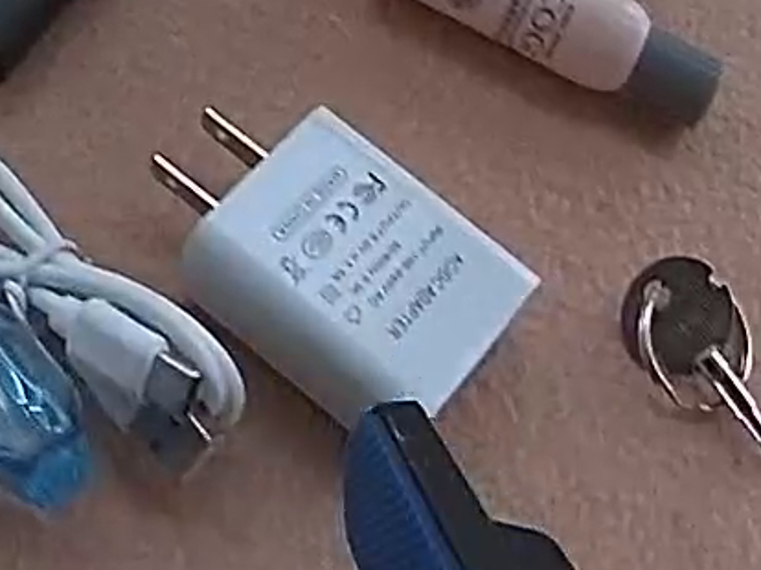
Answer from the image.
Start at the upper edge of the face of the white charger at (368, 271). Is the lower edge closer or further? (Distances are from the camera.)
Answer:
Closer
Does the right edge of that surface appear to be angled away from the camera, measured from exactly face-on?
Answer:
Yep
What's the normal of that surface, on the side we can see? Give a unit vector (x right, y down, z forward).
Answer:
(0.20, -0.41, -0.89)
